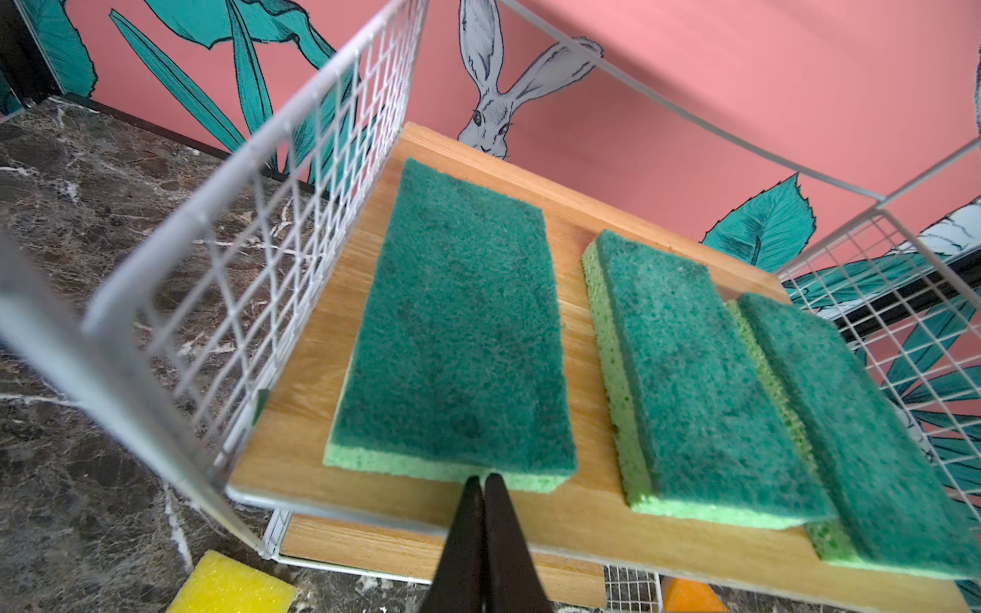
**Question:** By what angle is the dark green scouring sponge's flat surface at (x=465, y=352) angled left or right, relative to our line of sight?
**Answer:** 16 degrees right.

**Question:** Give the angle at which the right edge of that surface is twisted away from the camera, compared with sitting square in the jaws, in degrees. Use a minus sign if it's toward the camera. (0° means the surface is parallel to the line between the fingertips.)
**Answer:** 16

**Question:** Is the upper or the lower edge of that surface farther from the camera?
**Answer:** The upper edge.

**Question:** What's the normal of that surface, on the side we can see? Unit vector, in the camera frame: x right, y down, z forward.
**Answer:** (0.30, -0.58, -0.76)

